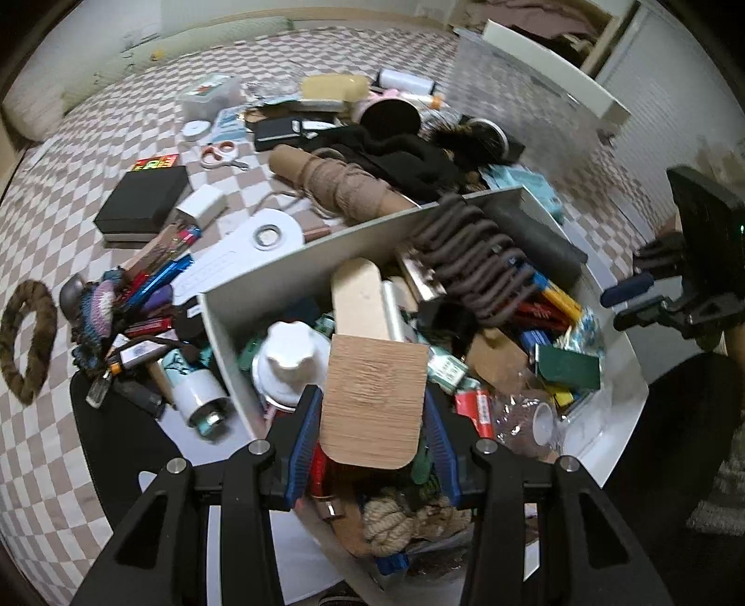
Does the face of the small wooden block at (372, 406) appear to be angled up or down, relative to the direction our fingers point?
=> Up.
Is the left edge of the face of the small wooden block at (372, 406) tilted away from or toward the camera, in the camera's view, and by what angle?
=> 0°.
